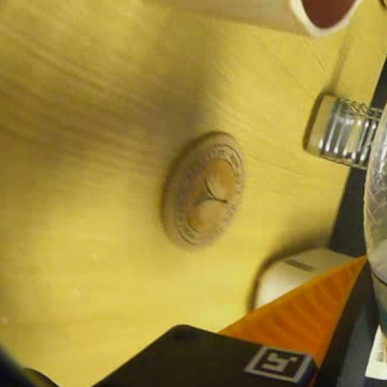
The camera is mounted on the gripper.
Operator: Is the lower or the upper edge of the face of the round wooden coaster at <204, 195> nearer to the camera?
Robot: upper
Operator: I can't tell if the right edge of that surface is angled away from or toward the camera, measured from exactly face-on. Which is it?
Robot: away
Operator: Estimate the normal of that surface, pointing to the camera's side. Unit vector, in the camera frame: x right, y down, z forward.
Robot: [0.76, 0.25, -0.60]
